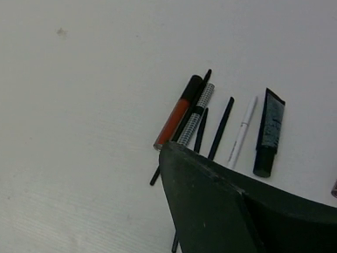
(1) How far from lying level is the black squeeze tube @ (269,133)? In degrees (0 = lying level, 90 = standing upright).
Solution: 1 degree
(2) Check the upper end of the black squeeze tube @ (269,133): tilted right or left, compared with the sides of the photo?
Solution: right
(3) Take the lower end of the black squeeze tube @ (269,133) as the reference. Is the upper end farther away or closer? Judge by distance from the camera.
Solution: farther away
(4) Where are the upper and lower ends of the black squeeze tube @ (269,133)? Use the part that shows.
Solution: (276,89) and (262,177)
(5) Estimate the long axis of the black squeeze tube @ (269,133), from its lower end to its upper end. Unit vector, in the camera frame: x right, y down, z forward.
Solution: [0.27, -0.82, 0.51]
